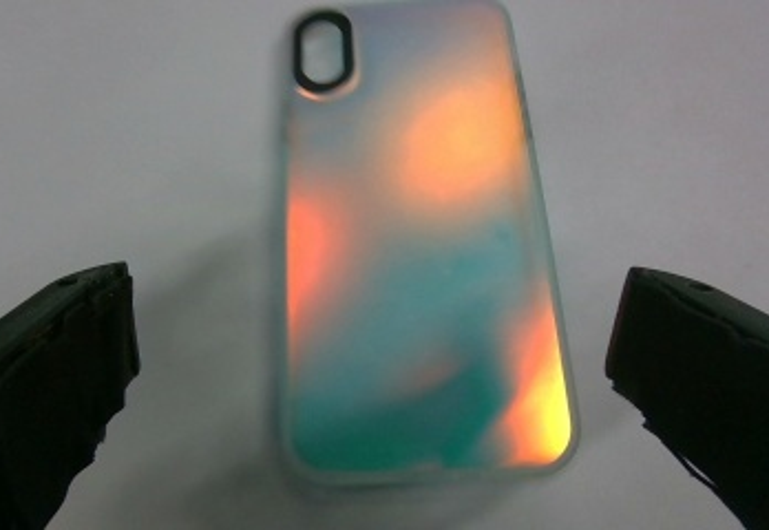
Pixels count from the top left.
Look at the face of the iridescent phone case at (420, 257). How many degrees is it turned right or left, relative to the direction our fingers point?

left by 5°

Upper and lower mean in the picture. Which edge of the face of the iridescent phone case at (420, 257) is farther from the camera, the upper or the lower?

the upper edge

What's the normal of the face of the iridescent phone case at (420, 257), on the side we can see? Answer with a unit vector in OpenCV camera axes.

(0.05, -0.29, -0.95)

